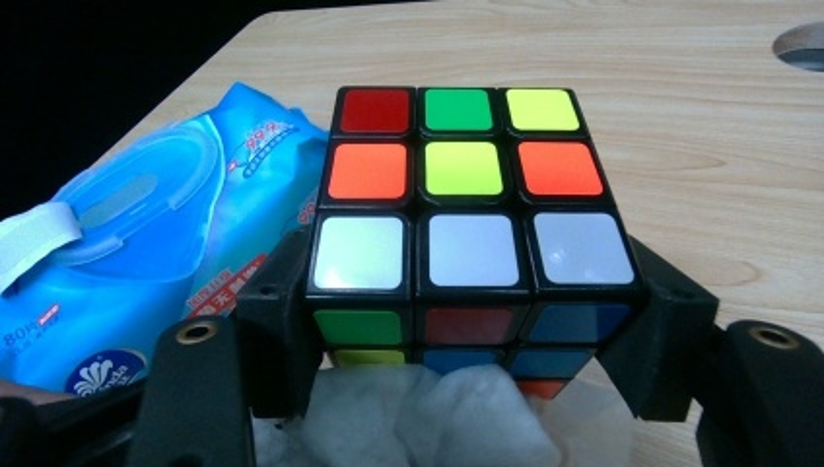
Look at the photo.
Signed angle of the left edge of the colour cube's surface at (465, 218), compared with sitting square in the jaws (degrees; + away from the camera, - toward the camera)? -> 1
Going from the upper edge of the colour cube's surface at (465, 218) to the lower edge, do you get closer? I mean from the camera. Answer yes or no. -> yes
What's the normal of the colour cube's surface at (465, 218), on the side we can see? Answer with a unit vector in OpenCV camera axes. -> [0.00, -0.52, -0.86]
